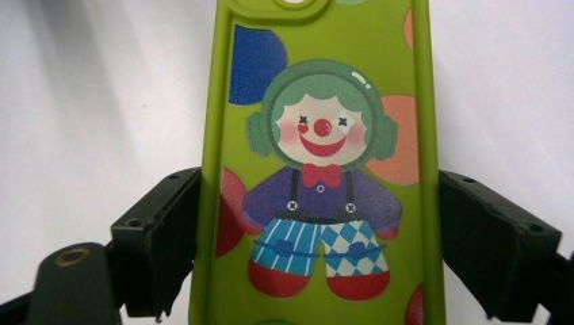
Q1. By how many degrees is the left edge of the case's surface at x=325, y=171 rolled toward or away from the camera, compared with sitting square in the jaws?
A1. away by 2°

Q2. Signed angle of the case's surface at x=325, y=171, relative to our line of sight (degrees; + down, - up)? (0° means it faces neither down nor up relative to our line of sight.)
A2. -6

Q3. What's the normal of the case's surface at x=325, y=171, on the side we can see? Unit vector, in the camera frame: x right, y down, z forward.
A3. (-0.03, -0.14, -0.99)

